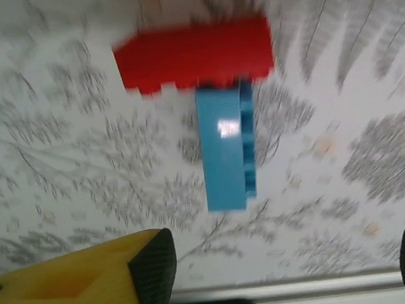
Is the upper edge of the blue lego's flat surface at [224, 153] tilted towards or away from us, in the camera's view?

towards

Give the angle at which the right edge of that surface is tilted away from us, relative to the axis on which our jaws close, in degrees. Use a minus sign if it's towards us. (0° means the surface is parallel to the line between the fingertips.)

2

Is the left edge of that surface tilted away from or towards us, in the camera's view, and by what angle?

8 degrees away

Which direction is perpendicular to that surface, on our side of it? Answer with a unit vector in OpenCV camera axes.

(-0.17, 0.49, -0.85)

